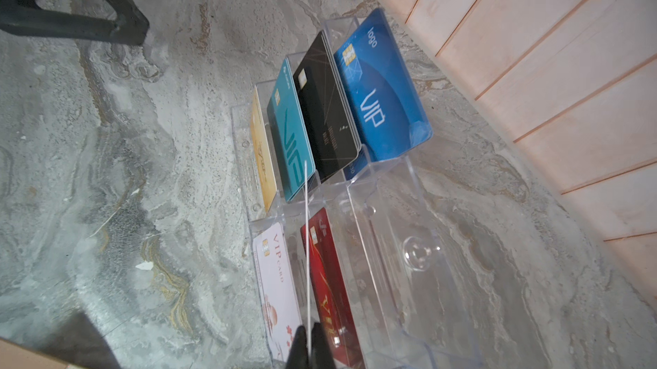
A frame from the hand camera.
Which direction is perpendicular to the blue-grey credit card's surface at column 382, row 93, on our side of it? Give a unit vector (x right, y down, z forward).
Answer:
[-0.61, -0.09, -0.79]
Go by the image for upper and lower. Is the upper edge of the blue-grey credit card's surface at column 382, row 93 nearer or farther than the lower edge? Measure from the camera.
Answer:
farther
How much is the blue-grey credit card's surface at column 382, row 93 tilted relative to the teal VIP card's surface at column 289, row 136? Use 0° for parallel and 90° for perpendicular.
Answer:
15 degrees
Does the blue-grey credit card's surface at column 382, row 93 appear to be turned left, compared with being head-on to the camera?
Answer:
yes
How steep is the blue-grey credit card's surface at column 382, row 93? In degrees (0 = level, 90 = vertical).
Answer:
51 degrees
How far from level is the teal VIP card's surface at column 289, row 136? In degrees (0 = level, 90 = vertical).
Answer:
66 degrees
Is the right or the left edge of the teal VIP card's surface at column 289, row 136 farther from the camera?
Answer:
left
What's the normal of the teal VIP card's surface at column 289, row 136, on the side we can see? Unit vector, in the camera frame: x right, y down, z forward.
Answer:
[-0.79, 0.00, -0.61]
